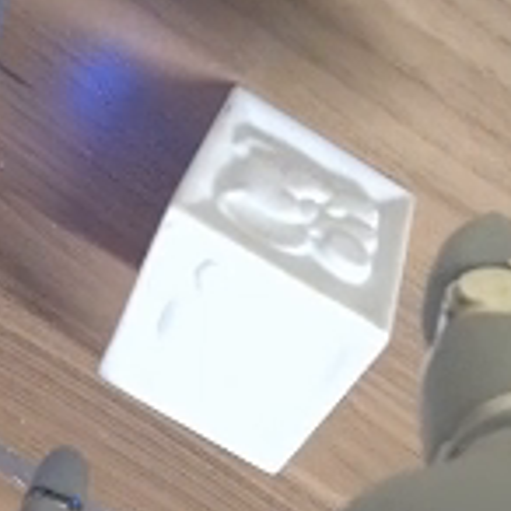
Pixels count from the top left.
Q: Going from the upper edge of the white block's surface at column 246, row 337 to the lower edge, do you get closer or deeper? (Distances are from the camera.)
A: deeper
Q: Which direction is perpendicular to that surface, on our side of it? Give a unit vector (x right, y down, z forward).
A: (-0.22, 0.55, -0.81)
